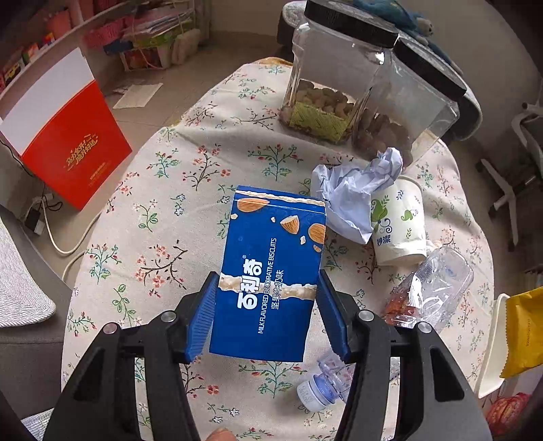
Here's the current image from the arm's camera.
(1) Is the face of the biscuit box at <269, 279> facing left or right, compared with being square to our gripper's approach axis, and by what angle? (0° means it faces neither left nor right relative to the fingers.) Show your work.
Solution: Normal (right, down, forward): (0.06, -0.22, -0.97)
Fingers: (-0.03, -0.24, 0.97)
Result: right by 2°
